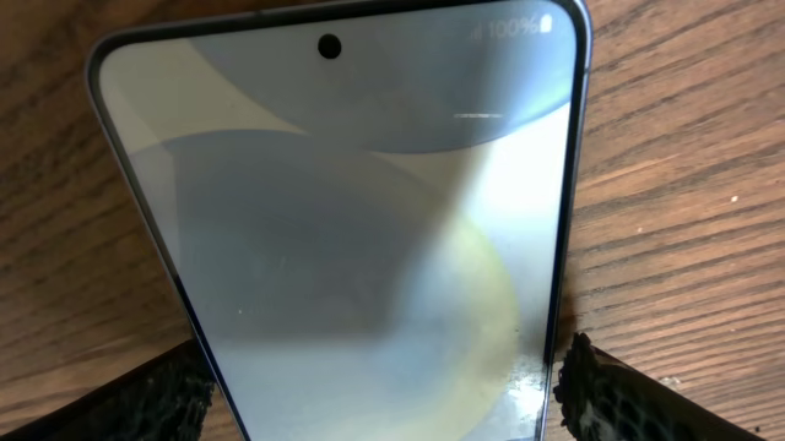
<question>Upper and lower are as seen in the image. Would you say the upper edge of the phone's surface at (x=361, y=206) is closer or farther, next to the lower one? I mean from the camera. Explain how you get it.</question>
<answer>Normal (right, down, forward): (0.01, 0.43, -0.90)
Result: closer</answer>
